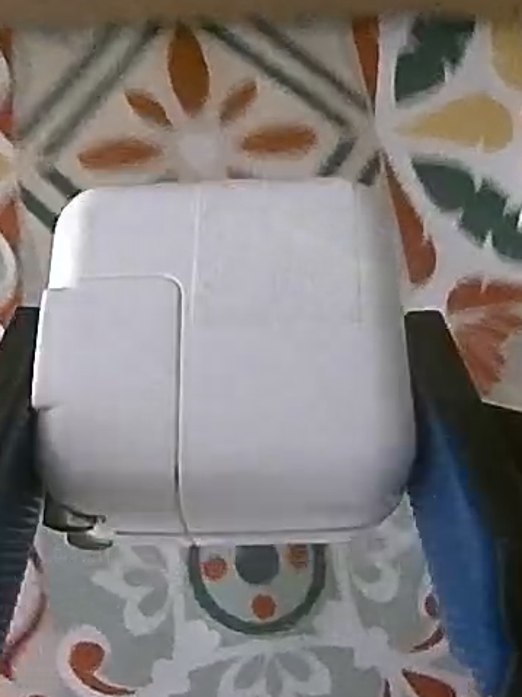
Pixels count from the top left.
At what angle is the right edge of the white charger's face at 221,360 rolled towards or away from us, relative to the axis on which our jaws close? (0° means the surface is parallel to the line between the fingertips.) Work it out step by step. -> Normal (right, down, forward): (0.02, -0.18, -0.98)
Line between the fingertips: (1.00, 0.00, 0.05)
Result: 2° towards
